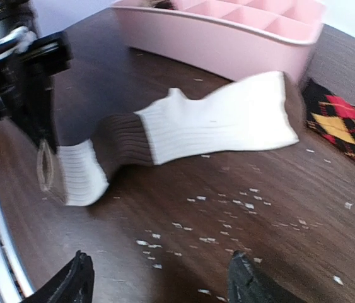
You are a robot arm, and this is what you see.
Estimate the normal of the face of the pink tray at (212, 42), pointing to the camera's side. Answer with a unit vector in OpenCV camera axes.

[-0.63, 0.71, -0.31]

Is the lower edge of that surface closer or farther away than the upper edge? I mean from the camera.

farther away

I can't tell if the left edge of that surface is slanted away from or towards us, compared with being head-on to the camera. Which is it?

away

